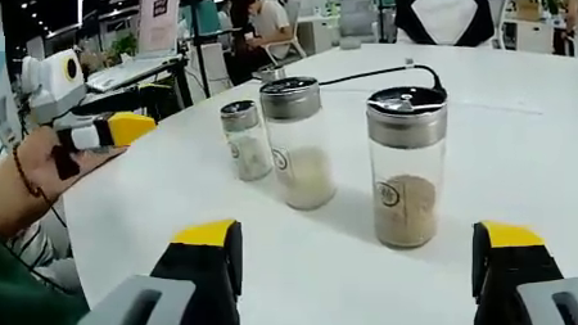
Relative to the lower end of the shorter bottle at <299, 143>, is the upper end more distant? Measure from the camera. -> No.
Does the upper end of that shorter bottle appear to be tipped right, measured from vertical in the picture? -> No.
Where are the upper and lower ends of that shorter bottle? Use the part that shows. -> <287, 77> and <314, 208>
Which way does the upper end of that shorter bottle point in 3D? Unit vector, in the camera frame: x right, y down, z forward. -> x=-0.20, y=-0.84, z=-0.50
